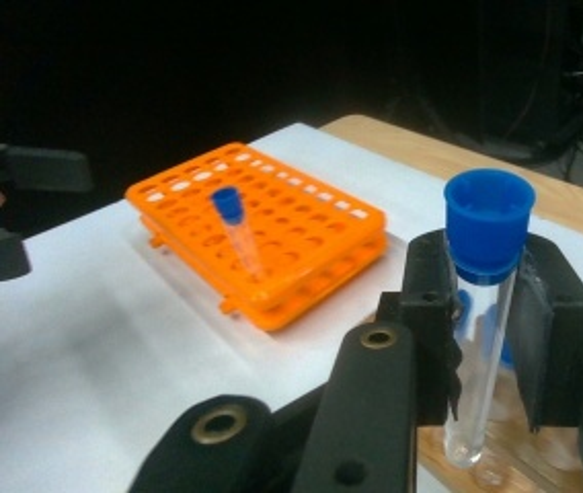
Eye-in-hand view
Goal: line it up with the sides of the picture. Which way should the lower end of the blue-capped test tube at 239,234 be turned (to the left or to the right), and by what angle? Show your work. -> Ends: lower 257,278; upper 221,188
Result: turn it 21° to the left
